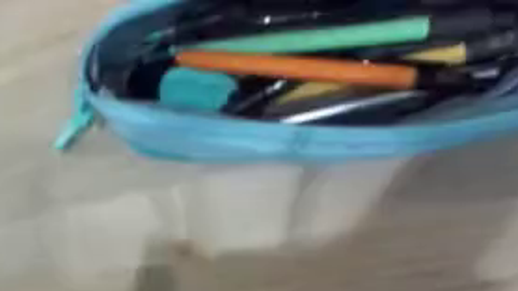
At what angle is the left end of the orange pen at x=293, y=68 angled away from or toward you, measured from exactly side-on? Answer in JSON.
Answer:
{"direction": "away", "degrees": 3}
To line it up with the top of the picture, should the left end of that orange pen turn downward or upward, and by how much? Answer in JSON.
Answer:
{"turn": "down", "degrees": 5}
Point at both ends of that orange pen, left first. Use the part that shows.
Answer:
x=175, y=58 and x=424, y=79
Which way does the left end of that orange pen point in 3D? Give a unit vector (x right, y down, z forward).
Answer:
x=-0.98, y=-0.16, z=0.07
